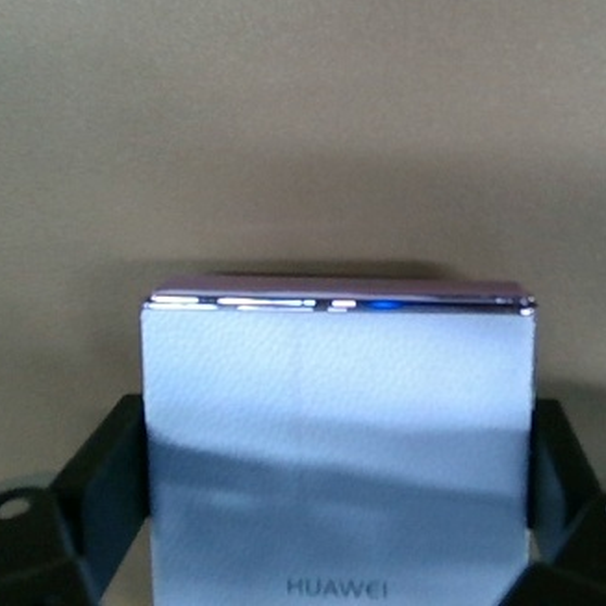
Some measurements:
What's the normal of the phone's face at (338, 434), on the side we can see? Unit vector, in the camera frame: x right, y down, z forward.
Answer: (-0.13, 0.25, -0.96)
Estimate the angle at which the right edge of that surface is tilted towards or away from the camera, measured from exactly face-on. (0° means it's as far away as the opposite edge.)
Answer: Towards by 5°
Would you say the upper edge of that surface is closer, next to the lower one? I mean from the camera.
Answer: Yes
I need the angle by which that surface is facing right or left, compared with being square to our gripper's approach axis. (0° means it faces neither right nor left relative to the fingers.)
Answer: Left by 1°
